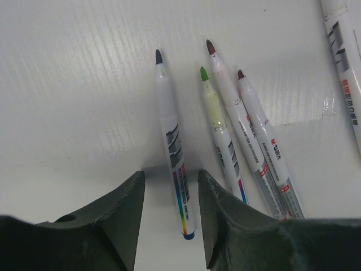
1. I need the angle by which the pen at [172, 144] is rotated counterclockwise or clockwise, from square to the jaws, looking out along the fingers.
10° CCW
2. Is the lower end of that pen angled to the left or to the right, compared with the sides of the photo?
right
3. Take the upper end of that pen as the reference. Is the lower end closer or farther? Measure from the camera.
farther
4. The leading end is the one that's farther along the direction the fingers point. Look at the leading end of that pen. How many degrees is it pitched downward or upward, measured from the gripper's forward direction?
62° up
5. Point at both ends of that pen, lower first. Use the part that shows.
[190, 239] and [155, 50]
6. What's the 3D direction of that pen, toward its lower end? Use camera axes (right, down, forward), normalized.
(0.16, 0.93, 0.33)
